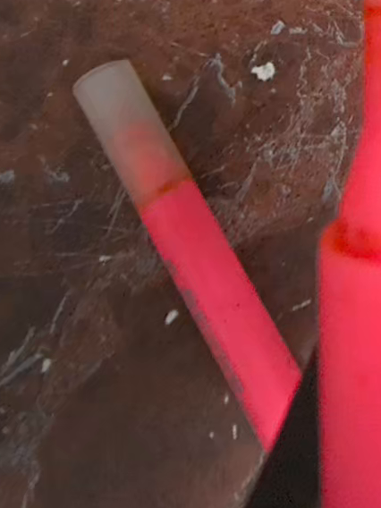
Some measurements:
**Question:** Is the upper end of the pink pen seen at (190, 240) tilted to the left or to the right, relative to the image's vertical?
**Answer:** left

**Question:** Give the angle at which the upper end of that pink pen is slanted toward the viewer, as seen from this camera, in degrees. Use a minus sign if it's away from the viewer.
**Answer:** 0

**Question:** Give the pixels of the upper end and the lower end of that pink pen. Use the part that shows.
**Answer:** (96, 67) and (292, 427)

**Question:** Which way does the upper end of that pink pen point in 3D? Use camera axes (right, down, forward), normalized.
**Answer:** (-0.53, -0.85, -0.02)

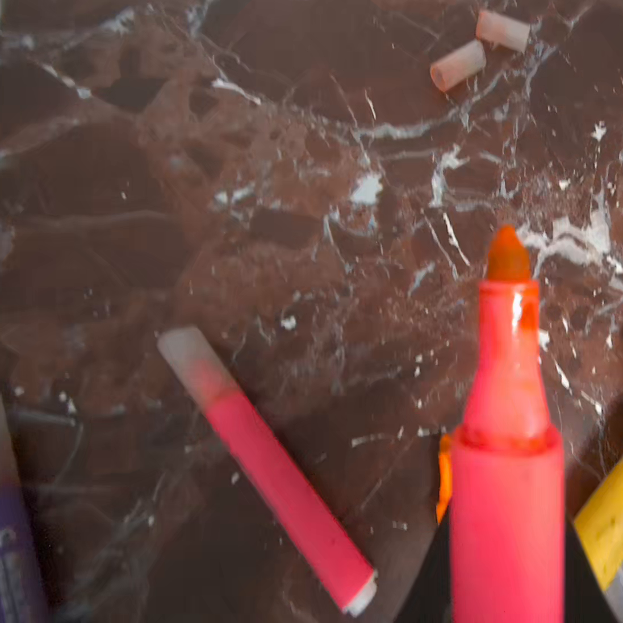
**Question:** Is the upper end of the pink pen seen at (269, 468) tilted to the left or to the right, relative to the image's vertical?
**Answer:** left

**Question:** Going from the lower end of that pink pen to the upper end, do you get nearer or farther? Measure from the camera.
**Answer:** farther

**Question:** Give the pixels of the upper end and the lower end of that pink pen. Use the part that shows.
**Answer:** (169, 330) and (367, 605)

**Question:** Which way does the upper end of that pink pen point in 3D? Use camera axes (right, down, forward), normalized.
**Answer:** (-0.56, -0.75, 0.35)

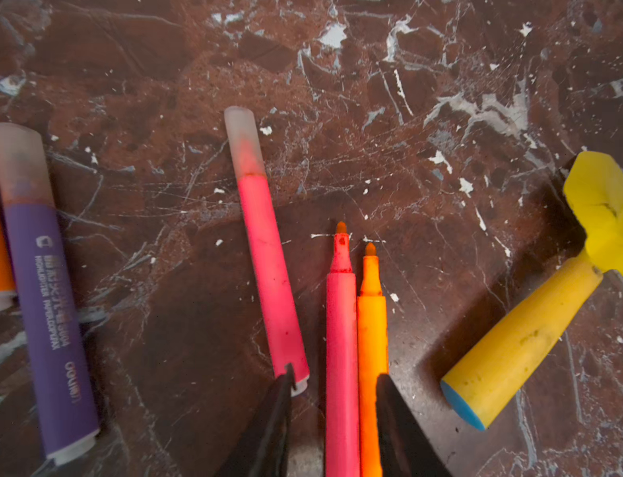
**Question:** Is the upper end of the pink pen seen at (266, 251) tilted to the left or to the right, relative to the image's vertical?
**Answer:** left

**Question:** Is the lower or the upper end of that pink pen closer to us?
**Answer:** lower

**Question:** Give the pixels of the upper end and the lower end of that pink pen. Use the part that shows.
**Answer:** (236, 106) and (296, 394)

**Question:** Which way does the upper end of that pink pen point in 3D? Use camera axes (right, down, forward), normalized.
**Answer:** (-0.24, -0.95, 0.18)

